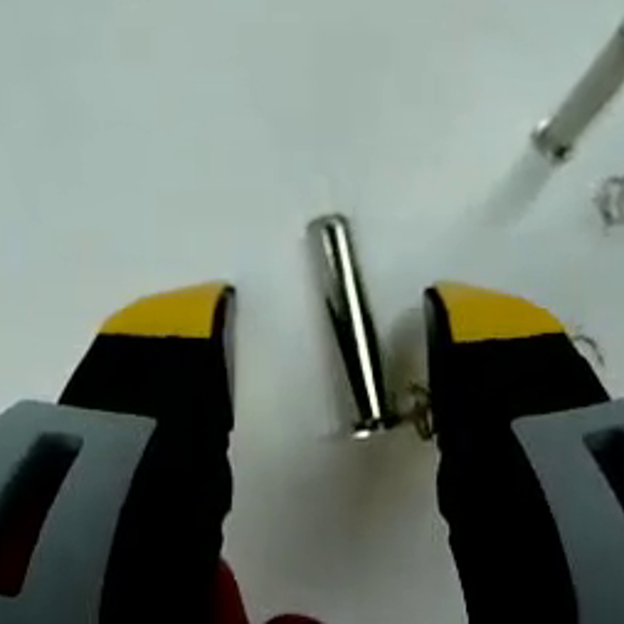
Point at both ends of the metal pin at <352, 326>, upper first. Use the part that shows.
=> <327, 215> and <379, 434>
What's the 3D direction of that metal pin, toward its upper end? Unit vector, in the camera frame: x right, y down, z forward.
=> [-0.19, -0.96, 0.23]
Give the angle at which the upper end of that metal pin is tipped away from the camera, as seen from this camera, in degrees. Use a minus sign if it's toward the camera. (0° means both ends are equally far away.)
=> 11
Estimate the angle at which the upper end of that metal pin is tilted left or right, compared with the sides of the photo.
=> 13 degrees left
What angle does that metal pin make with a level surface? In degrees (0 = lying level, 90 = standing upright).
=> 2 degrees
